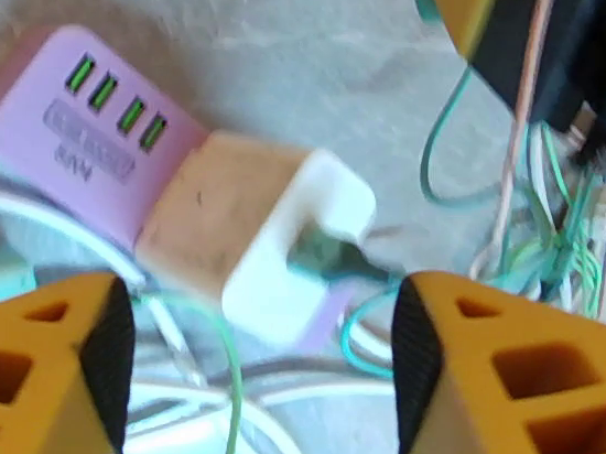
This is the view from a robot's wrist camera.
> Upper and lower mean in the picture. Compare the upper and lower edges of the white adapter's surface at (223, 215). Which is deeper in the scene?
upper
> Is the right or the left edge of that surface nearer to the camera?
right
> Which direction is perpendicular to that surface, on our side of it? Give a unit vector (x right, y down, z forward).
x=-0.62, y=-0.48, z=-0.63
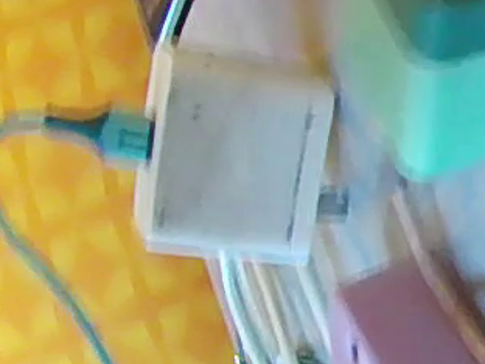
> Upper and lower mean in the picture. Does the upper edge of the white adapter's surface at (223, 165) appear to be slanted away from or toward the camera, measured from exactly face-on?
toward
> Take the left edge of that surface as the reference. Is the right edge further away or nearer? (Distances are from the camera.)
further away
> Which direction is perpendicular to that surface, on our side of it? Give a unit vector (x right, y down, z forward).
x=0.30, y=0.27, z=-0.91
